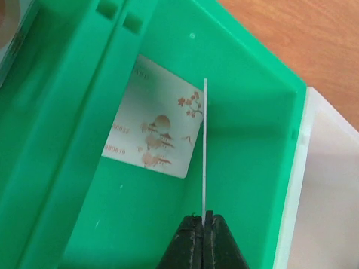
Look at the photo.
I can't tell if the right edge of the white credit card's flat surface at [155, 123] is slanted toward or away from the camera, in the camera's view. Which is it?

Away from the camera.

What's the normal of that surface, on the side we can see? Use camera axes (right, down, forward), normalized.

x=0.59, y=0.02, z=-0.81

